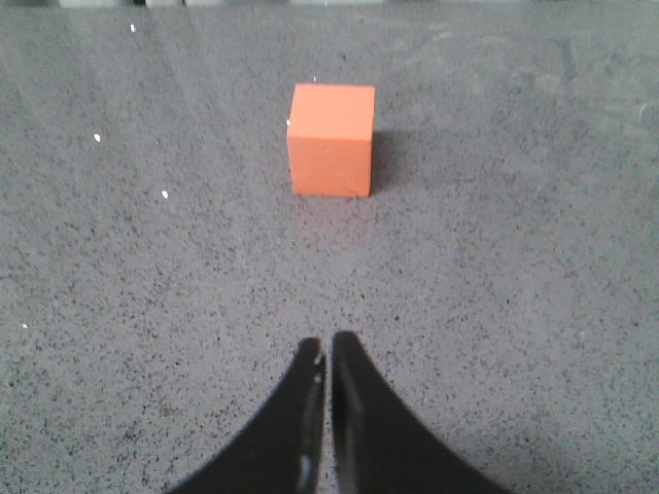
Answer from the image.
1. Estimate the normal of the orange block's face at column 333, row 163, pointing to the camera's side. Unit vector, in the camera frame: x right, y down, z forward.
x=-0.07, y=0.81, z=-0.58
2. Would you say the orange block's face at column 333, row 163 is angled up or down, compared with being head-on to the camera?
down
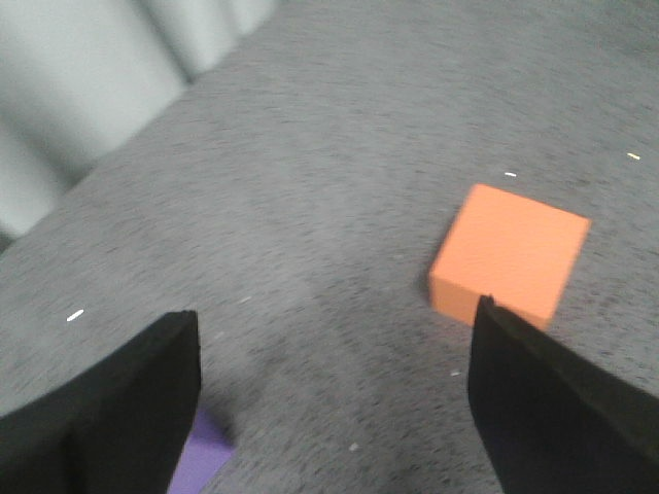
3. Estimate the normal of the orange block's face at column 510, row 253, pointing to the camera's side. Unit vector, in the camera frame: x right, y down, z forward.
x=-0.21, y=-0.44, z=-0.87
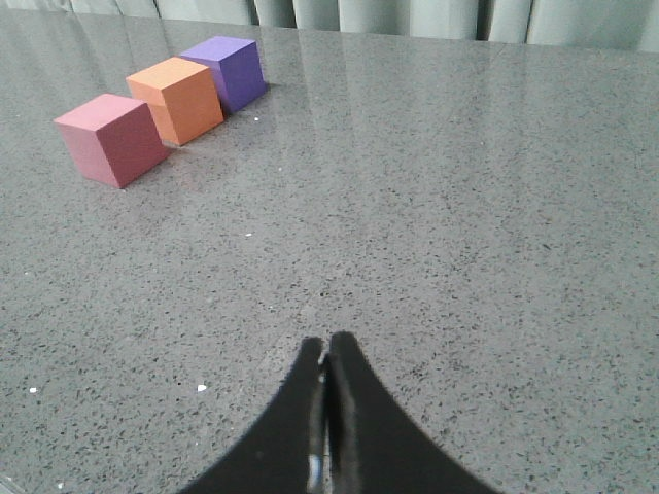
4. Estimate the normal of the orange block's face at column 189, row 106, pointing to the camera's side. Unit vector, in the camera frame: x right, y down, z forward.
x=0.75, y=0.37, z=-0.55
